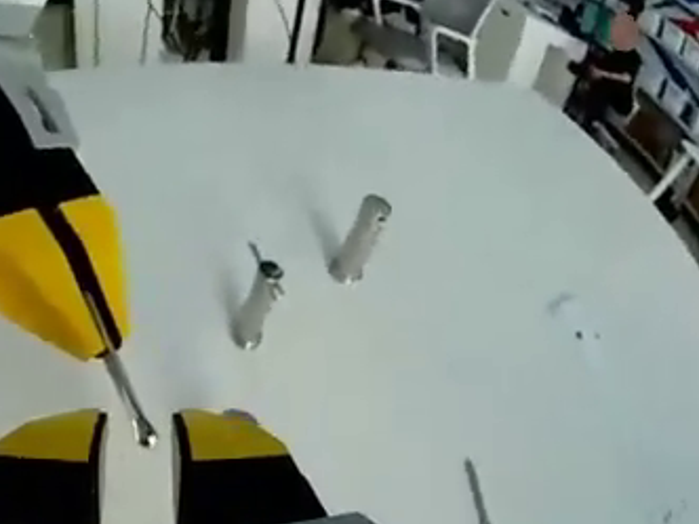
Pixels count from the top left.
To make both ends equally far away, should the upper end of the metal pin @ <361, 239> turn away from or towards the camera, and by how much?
Turn it 37 degrees away from the camera.
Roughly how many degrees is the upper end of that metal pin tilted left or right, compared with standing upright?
1 degree right.
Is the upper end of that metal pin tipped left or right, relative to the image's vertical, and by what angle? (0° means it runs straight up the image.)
27 degrees right.
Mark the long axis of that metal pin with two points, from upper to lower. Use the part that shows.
<381, 197> and <339, 281>
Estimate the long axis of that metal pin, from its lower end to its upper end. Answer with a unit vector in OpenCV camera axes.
[0.36, -0.67, -0.64]
